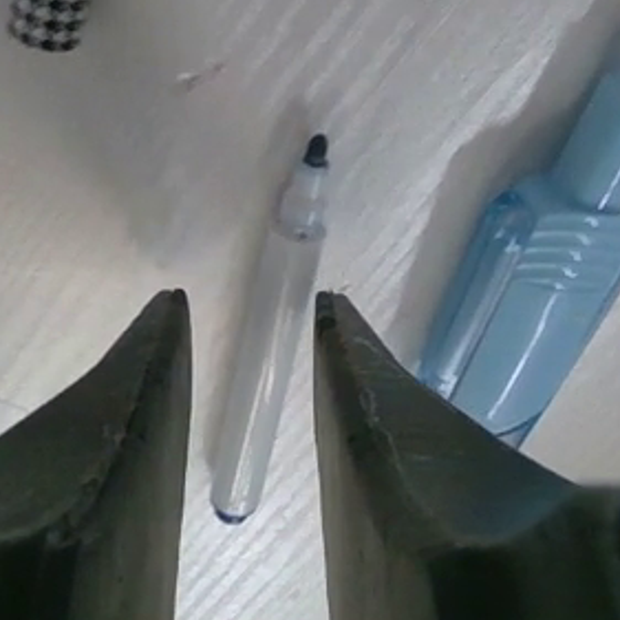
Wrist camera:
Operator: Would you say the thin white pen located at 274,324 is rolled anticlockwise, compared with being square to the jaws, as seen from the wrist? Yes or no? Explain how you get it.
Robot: Ends: upper 321,135; lower 225,522
Axis, lower to upper (right, down, forward): [0.20, -0.71, -0.68]
Fingers: [-0.03, -0.84, 0.54]
Result: no
